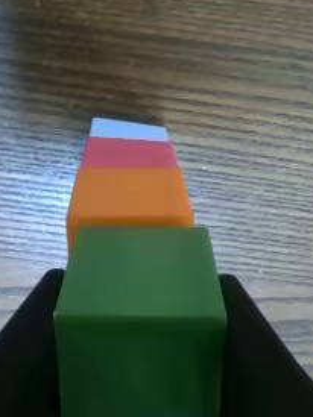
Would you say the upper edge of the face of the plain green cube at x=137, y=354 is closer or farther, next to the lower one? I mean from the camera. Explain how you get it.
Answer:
Normal (right, down, forward): [0.06, 0.39, -0.92]
Result: closer
